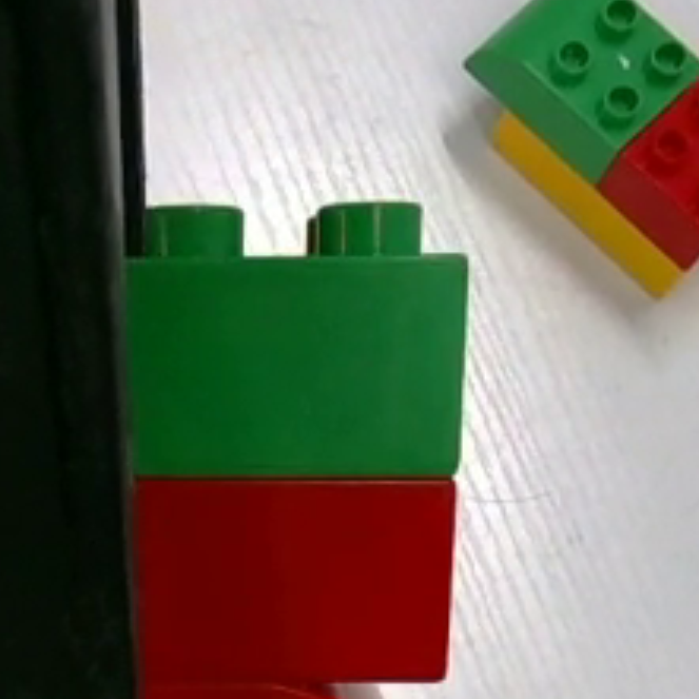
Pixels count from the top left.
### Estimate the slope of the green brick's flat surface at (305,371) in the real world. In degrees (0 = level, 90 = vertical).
20°.

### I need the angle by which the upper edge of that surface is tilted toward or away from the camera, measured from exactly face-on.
Toward the camera by 1°.

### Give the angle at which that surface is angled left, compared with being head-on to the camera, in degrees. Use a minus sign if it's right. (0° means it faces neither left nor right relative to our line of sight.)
-4

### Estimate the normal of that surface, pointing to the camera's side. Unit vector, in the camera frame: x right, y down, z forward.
x=0.10, y=0.00, z=-1.00

